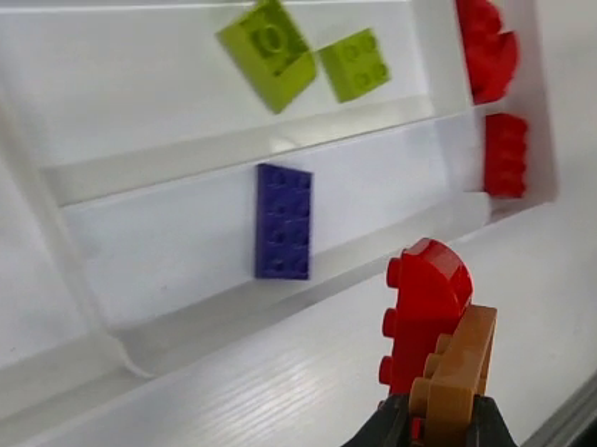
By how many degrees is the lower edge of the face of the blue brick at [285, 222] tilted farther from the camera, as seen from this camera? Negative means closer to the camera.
-3

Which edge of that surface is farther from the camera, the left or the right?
the right edge

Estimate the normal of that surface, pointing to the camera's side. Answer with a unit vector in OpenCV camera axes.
x=0.50, y=-0.05, z=-0.86

